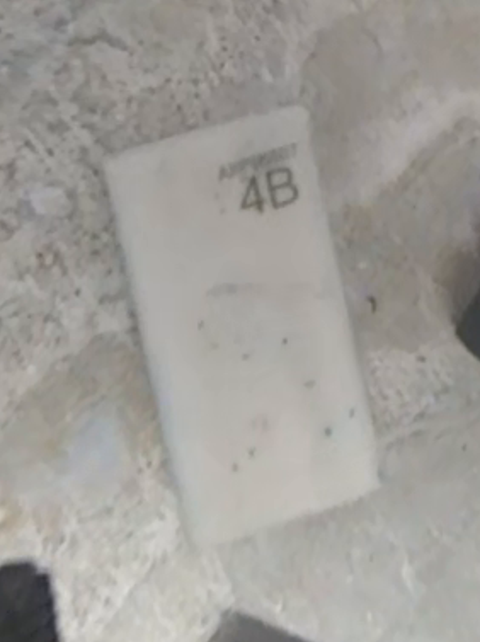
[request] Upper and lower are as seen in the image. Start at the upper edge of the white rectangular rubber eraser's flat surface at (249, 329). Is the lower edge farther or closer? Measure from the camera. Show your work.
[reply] Normal (right, down, forward): (0.11, 0.30, -0.95)
Result: Farther
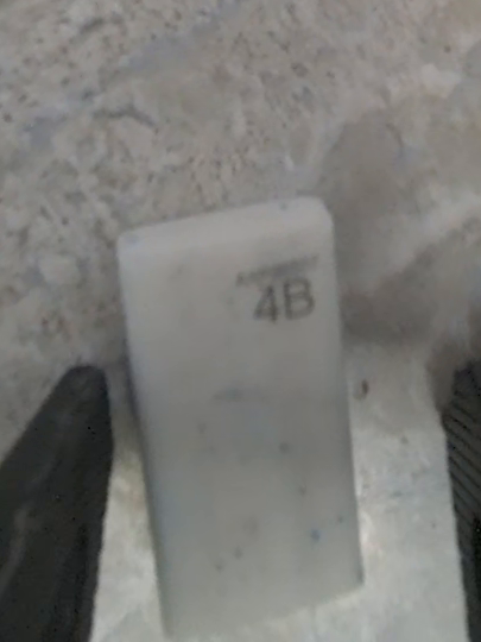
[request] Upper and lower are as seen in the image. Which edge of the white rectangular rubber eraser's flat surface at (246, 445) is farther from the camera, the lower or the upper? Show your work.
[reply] Normal (right, down, forward): (0.12, 0.53, -0.84)
Result: The lower edge
